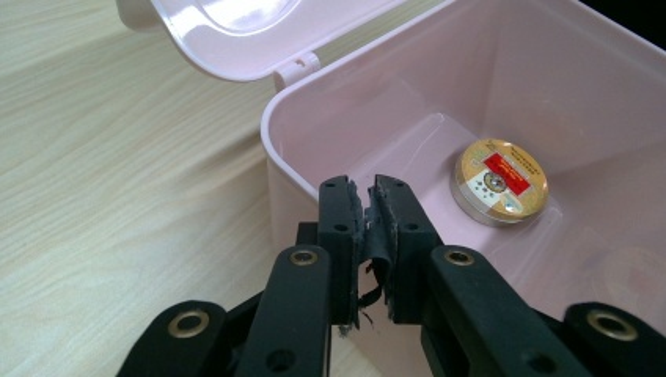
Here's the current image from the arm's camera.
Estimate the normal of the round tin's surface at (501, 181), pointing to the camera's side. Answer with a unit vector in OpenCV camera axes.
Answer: (0.10, -0.47, -0.88)
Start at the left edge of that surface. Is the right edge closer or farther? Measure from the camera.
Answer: farther
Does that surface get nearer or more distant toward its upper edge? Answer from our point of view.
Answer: more distant
